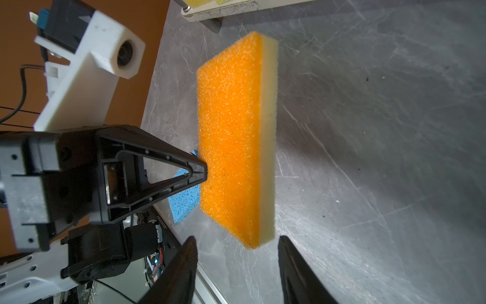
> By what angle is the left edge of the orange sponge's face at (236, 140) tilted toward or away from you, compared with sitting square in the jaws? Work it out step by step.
Normal (right, down, forward): [-0.74, 0.07, -0.66]
Line between the fingertips: [1.00, 0.00, 0.04]
Result: 51° away.
